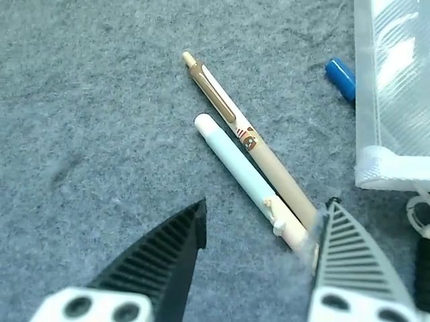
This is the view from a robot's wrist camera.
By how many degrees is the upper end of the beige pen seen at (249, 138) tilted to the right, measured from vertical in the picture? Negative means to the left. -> -37
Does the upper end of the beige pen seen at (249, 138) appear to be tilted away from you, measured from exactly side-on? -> Yes
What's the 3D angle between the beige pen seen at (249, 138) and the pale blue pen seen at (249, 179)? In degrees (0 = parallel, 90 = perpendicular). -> 5 degrees
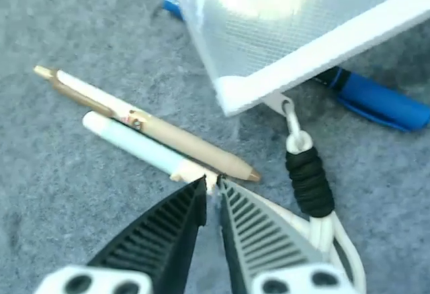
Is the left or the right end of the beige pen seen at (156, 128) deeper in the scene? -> Left
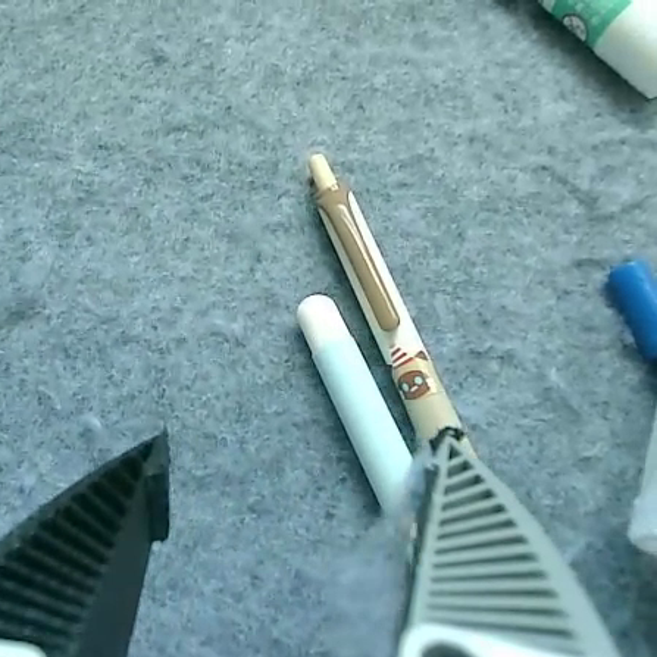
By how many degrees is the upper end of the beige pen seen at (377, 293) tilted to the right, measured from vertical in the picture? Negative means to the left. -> -24
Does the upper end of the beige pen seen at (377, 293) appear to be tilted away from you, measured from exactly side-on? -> Yes
